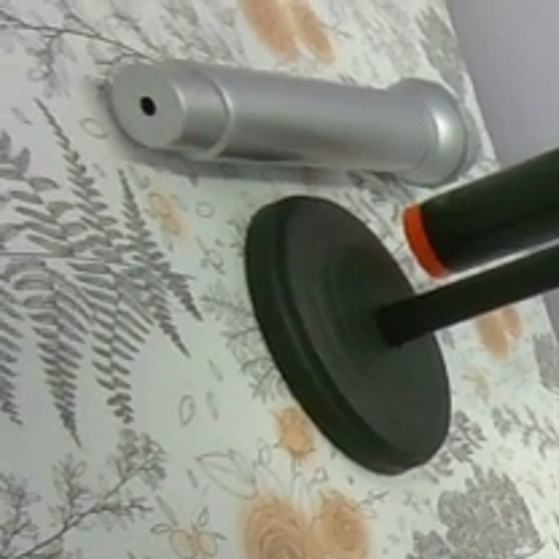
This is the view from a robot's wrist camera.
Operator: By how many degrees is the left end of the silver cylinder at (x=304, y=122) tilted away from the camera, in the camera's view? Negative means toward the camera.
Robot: -61
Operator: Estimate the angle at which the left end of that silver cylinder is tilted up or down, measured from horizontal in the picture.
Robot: 6 degrees up
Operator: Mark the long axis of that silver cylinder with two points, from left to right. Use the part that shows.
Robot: (x=109, y=101) and (x=474, y=140)
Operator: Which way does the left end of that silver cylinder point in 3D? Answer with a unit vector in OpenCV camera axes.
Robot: [-0.53, 0.11, -0.84]
